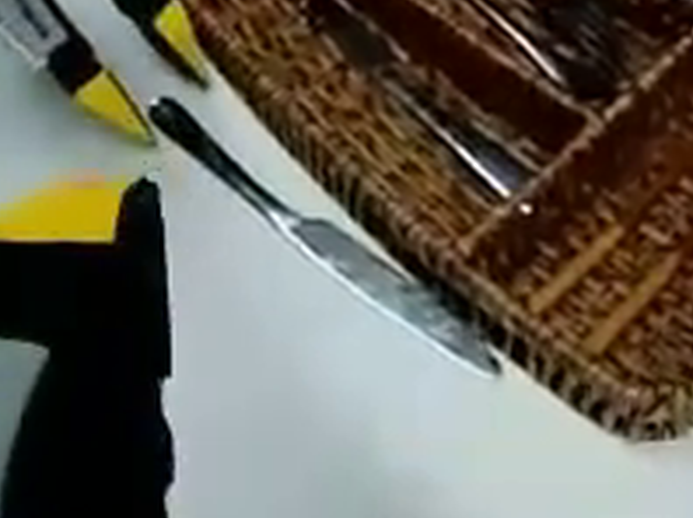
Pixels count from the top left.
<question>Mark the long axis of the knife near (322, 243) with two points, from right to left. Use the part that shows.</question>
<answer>(506, 361) and (152, 105)</answer>
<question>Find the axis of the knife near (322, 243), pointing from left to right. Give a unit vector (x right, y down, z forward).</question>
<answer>x=0.71, y=0.51, z=-0.49</answer>
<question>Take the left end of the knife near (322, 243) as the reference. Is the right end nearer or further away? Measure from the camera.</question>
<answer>Nearer.</answer>
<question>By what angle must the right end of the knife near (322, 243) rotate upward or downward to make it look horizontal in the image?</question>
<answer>Turn it 36° up.</answer>
